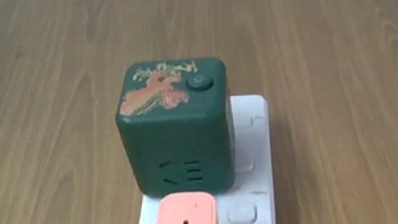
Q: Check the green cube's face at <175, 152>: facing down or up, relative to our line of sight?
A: down
